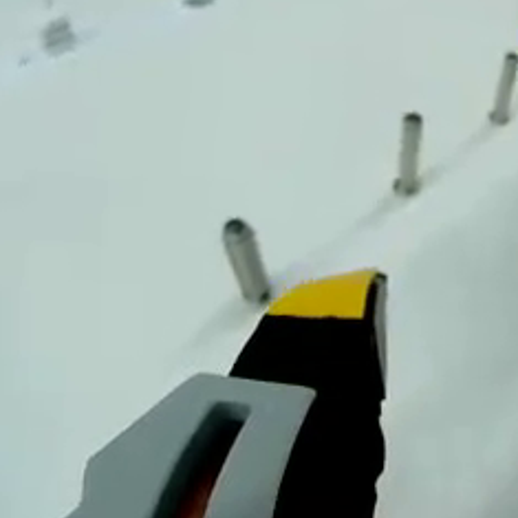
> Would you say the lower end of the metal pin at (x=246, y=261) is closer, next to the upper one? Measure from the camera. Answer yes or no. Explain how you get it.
Ends: lower (x=261, y=303); upper (x=232, y=219)
Axis, upper to lower (right, down, forward): (0.16, 0.58, 0.80)
Result: No
